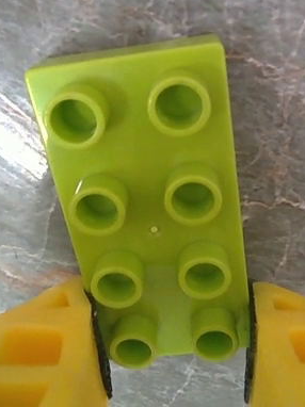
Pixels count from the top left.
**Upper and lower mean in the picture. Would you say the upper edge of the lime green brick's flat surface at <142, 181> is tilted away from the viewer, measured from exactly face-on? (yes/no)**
No.

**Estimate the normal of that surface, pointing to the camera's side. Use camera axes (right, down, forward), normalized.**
[-0.06, 0.50, -0.86]

